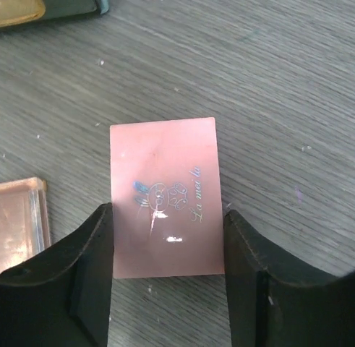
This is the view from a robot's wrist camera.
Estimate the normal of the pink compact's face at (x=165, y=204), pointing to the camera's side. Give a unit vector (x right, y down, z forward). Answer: (-0.06, -0.13, -0.99)
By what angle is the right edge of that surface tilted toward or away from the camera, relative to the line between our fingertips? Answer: 4° toward.
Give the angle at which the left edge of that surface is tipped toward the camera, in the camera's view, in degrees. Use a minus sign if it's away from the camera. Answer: -6
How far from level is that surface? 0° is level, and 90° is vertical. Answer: 2°.
